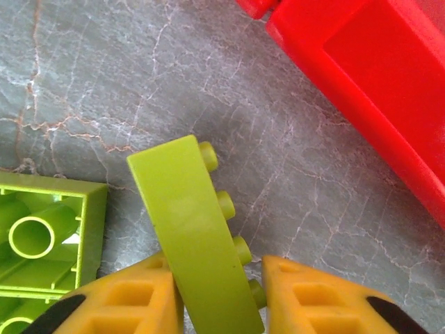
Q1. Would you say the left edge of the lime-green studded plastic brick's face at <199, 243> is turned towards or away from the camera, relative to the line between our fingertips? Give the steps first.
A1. Normal (right, down, forward): (0.19, 0.09, -0.98)
Line between the fingertips: (1.00, 0.00, -0.01)
Result: Towards the camera.

